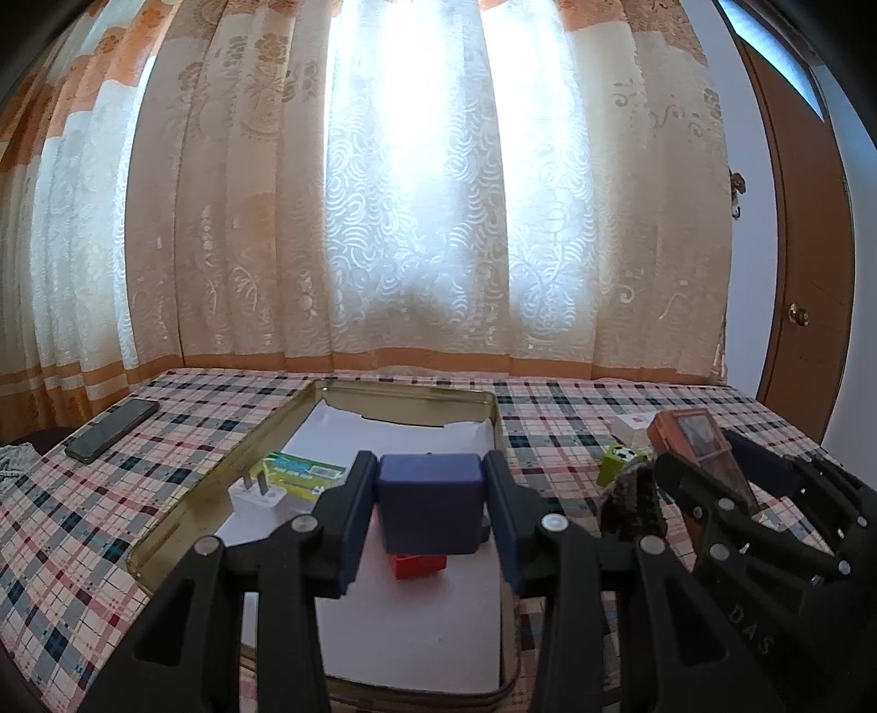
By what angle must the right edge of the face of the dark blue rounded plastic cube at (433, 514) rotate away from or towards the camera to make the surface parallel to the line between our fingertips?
turn it 3° away from the camera
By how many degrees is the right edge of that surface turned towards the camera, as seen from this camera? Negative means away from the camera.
3
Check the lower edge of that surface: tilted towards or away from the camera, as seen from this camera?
away from the camera
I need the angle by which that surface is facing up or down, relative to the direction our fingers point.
8° down
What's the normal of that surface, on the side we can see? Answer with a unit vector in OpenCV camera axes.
x=-0.02, y=0.34, z=-0.94
